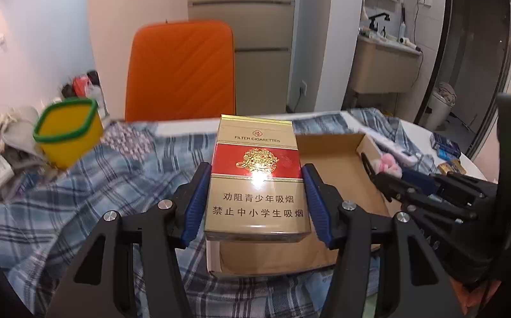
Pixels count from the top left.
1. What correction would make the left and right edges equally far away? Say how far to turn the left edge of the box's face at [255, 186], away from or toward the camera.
turn it 7 degrees away from the camera
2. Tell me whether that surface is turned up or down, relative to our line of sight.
up
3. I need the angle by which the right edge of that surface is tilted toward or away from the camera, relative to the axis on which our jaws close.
6 degrees away
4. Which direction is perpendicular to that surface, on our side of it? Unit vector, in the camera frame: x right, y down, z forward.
x=0.11, y=-0.56, z=-0.82
